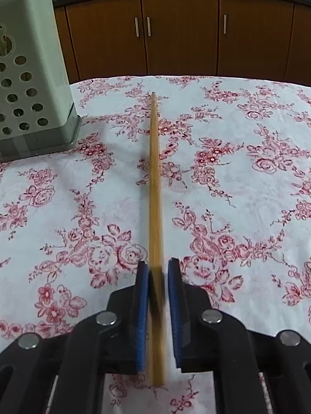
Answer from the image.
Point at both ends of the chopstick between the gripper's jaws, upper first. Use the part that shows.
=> (153, 92) and (158, 385)
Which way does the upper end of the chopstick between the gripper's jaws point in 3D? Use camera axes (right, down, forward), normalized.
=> (-0.01, -0.75, 0.66)
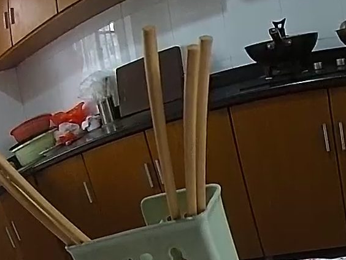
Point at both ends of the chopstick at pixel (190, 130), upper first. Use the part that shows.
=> (194, 44) and (192, 216)
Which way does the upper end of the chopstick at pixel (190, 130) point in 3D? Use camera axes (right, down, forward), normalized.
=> (-0.05, -0.85, -0.53)
